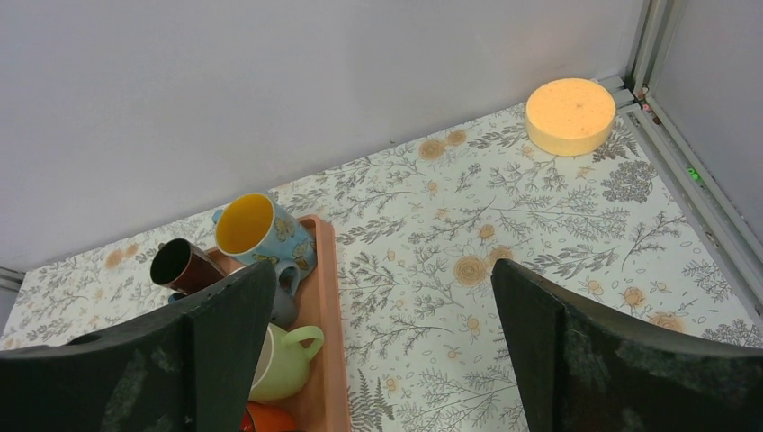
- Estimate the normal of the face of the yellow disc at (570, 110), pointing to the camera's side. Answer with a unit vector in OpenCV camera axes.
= x=-0.32, y=-0.45, z=-0.83
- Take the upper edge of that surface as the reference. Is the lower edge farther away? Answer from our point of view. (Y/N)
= N
